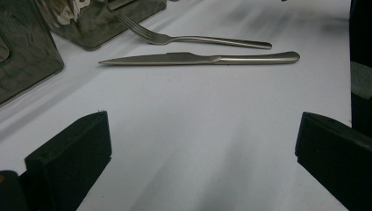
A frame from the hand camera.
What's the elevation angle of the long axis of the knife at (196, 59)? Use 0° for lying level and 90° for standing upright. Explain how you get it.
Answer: Ends: left (99, 60); right (299, 59)
Axis, right to left (right, down, forward): [-0.99, 0.04, -0.15]
Up: [0.11, -0.62, -0.78]
Result: 1 degree.
